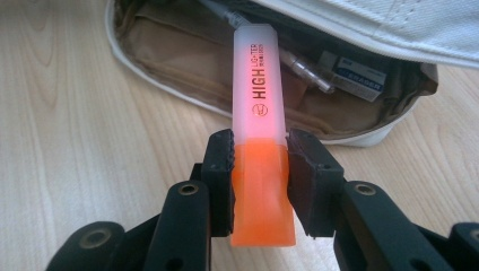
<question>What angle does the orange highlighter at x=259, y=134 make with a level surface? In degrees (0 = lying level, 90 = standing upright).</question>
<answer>6 deg.</answer>
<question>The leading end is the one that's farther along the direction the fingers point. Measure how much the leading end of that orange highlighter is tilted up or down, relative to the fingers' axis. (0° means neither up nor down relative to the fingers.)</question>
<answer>Up by 43 deg.</answer>
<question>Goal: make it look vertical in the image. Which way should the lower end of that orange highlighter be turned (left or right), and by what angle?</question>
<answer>Turn it left by 1 deg.</answer>
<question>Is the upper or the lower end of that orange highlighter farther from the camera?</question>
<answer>The upper end.</answer>
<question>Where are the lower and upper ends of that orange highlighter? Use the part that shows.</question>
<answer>x=260, y=245 and x=258, y=23</answer>
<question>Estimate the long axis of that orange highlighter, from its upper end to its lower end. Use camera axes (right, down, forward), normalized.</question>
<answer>(-0.03, 0.88, -0.48)</answer>
